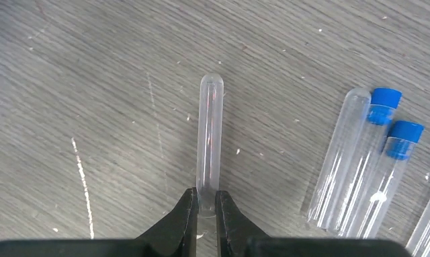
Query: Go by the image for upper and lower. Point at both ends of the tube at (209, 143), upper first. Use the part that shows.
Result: (211, 73) and (207, 210)
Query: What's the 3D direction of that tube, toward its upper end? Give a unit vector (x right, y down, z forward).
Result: (0.03, -1.00, 0.03)
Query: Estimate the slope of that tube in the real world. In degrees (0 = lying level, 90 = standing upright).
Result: 0°
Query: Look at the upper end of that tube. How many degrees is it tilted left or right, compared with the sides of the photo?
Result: 2° right
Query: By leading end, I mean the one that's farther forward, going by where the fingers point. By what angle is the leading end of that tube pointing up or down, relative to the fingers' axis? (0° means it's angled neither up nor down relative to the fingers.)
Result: 46° up
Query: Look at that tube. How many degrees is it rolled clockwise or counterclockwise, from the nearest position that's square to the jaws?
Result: 3° clockwise
